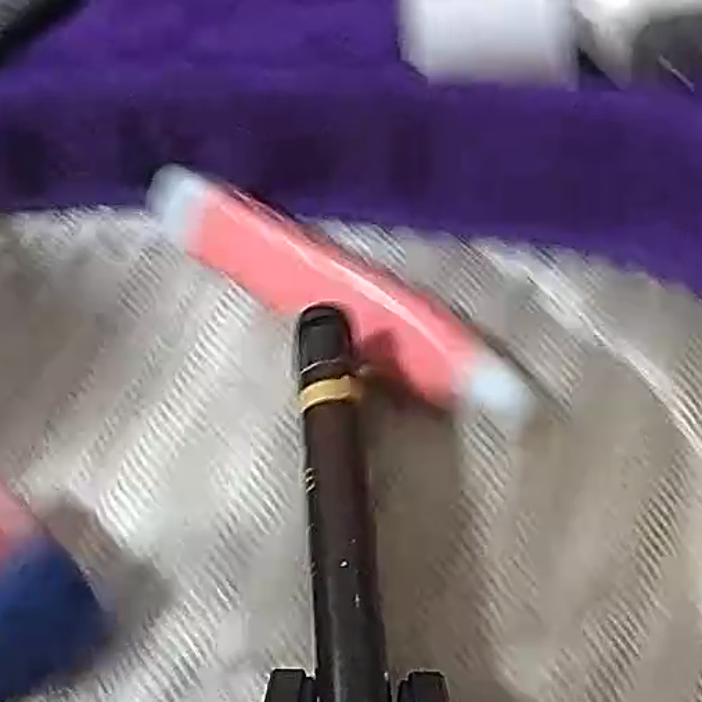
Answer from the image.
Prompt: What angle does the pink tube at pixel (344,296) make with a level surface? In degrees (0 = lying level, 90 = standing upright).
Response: 3°

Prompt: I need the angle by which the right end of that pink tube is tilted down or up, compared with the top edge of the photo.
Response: down by 30°

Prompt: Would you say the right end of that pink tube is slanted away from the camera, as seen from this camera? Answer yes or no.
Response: no

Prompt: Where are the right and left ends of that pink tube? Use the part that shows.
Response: (531,409) and (154,189)

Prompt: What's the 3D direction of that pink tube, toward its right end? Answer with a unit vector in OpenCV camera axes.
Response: (0.78, 0.48, -0.41)

